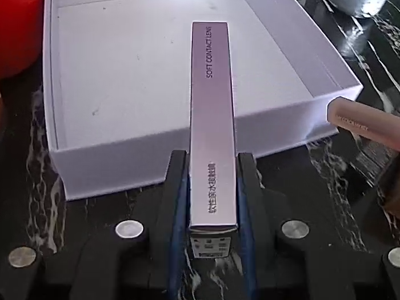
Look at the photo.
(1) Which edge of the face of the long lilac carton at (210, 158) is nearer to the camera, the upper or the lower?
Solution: Lower.
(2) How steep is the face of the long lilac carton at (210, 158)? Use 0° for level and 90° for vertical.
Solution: 6°.
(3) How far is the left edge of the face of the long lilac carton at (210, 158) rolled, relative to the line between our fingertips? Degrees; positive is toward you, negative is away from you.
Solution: 3
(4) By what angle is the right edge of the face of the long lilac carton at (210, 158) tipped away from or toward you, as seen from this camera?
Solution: Away by 4°.
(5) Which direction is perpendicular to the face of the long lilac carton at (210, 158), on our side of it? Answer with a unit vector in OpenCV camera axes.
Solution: [0.04, -0.44, -0.89]
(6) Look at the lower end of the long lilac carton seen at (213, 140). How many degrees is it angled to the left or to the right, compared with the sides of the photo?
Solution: 0°.
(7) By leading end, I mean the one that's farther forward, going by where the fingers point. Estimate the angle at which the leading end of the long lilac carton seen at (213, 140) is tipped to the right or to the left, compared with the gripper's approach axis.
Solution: Right by 1°.
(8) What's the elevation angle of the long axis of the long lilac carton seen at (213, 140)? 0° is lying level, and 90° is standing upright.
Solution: 5°.
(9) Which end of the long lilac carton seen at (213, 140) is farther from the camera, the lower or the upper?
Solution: Upper.
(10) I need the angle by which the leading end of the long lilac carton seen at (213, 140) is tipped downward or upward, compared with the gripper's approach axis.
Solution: Up by 36°.
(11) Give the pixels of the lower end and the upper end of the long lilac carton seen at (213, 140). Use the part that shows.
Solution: (212, 258) and (213, 22)
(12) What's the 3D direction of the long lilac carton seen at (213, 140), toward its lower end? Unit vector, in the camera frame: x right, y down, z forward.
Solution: [-0.02, 0.90, -0.43]
